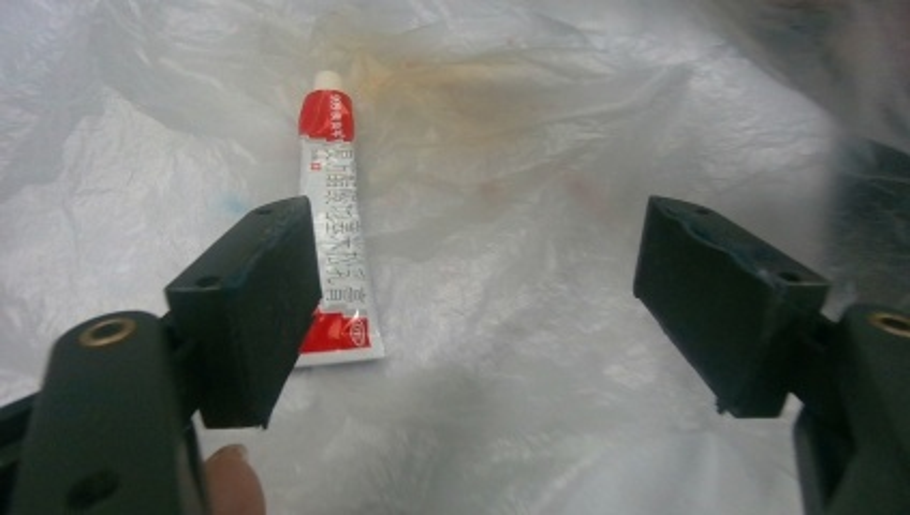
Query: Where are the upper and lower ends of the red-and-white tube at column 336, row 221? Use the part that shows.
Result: column 319, row 71 and column 352, row 362
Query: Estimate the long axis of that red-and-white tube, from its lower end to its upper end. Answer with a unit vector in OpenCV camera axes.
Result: x=-0.20, y=-0.88, z=0.43
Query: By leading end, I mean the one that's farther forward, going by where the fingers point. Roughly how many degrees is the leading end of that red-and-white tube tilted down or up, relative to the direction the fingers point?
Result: 47° up.
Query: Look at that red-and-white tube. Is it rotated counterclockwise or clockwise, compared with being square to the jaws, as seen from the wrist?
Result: Counterclockwise.
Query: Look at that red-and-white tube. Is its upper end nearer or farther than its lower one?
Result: Farther.
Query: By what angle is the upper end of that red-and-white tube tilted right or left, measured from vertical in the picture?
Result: 6° left.
